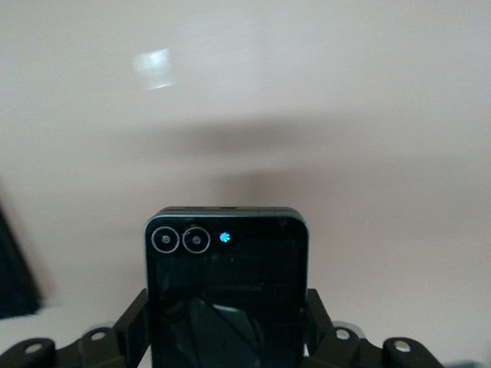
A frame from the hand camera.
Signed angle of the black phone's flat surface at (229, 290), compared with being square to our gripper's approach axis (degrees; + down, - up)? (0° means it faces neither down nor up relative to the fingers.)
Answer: 3
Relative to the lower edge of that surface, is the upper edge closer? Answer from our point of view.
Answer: yes
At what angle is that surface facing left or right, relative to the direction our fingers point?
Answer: 0°
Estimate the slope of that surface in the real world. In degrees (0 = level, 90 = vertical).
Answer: 11°
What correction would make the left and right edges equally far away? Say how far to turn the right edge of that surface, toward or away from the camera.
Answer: turn it away from the camera by 3°
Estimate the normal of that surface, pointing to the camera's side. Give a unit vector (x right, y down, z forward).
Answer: x=0.00, y=0.12, z=-0.99
